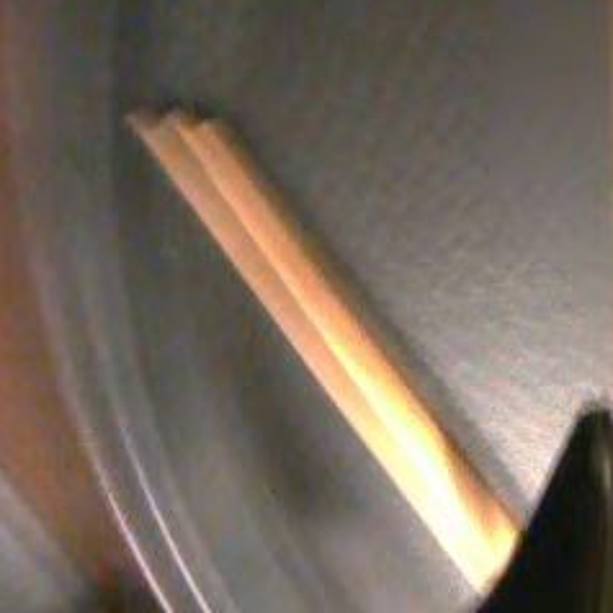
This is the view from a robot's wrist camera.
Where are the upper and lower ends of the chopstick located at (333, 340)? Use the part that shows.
(162, 98) and (501, 575)

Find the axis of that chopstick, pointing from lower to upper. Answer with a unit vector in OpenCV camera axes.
(-0.56, -0.82, -0.11)

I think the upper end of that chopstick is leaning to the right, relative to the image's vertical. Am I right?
No.

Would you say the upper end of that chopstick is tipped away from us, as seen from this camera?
No.

